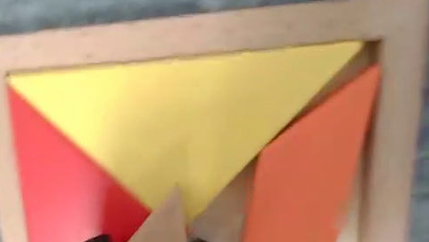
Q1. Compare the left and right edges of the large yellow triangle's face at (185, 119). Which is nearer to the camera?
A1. Right

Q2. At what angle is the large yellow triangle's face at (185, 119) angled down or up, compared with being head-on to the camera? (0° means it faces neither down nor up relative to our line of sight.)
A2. 6 deg down

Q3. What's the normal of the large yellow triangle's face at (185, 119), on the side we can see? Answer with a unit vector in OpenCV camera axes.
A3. x=-0.08, y=0.11, z=-0.99

